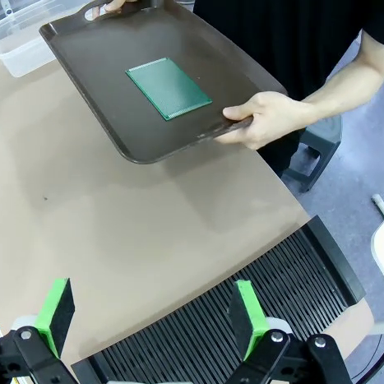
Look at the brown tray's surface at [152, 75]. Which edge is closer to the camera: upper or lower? The lower edge
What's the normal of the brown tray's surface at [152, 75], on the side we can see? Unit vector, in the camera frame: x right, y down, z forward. x=0.18, y=-0.44, z=-0.88
